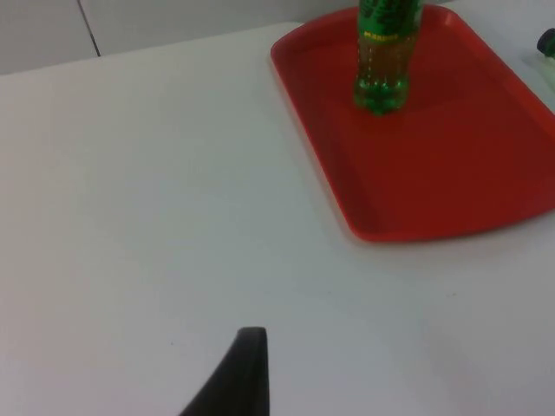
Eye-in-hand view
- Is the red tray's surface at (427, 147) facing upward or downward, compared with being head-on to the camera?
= up
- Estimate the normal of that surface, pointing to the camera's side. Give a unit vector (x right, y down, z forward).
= [-0.07, -0.65, -0.75]
